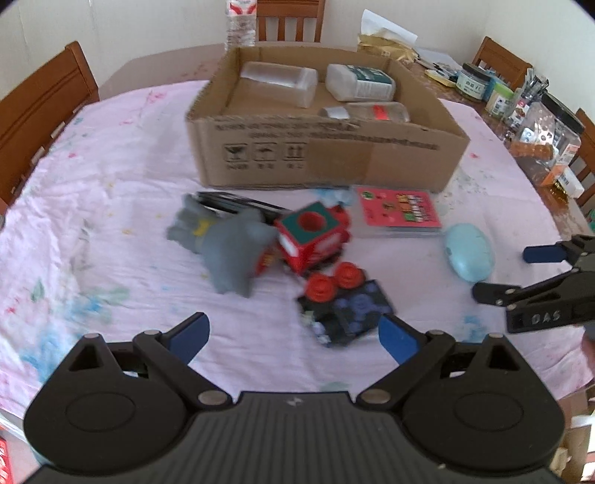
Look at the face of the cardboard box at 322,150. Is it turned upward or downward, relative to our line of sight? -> Downward.
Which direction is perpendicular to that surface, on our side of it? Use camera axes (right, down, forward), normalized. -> (0.06, 0.82, -0.57)
